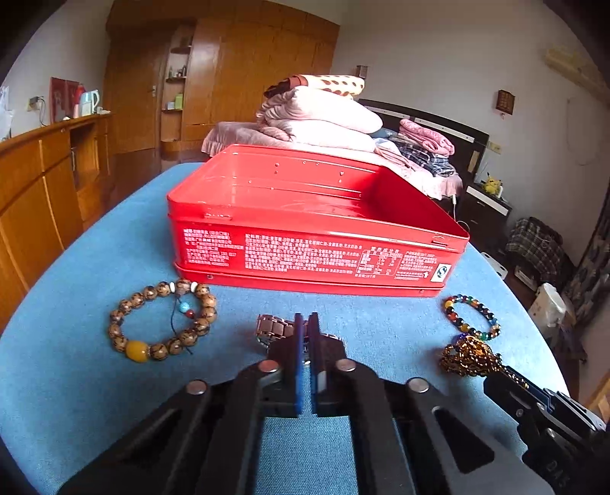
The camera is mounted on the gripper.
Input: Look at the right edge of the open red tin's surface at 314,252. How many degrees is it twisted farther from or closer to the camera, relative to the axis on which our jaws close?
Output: farther from the camera by 4°
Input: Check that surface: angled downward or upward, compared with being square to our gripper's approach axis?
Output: downward
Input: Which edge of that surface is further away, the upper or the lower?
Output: the lower edge
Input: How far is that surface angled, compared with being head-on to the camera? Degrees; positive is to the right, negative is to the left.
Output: 7
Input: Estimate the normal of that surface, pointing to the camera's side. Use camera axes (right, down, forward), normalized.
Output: [0.07, 0.55, -0.83]
